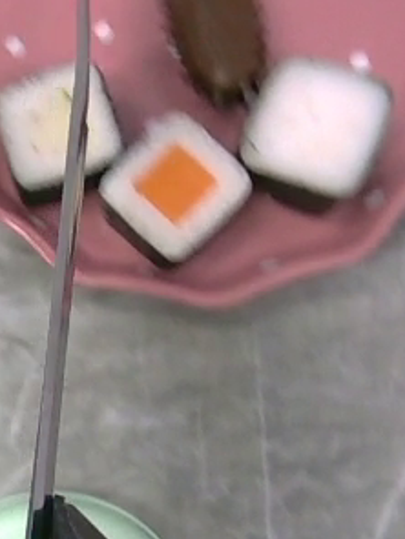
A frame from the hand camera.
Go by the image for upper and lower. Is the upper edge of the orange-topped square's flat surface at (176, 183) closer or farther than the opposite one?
Farther

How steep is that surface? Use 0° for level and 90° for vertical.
2 degrees

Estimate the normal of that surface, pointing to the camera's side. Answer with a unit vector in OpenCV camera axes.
(0.12, -0.23, -0.96)

